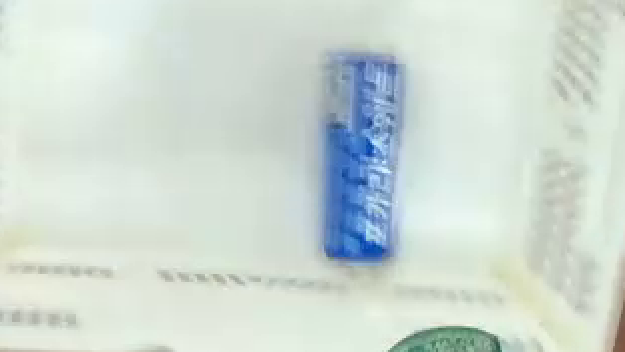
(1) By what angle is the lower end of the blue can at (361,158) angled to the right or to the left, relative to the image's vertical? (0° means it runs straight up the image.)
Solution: Left by 3°
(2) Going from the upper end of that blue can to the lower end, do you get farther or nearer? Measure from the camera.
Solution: Farther
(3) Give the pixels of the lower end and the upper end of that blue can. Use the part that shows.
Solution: (356,262) and (367,54)
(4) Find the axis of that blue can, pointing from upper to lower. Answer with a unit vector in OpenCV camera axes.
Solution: (-0.03, 0.98, 0.20)
